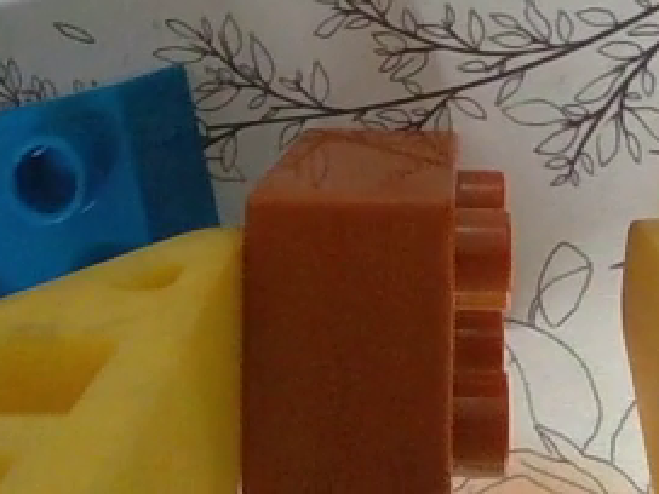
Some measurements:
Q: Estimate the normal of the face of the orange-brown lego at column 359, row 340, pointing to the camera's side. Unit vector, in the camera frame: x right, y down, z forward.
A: x=-0.16, y=0.32, z=-0.93
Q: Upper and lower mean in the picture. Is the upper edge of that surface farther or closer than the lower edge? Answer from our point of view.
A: Closer
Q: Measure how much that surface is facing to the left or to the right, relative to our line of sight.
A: 8° left
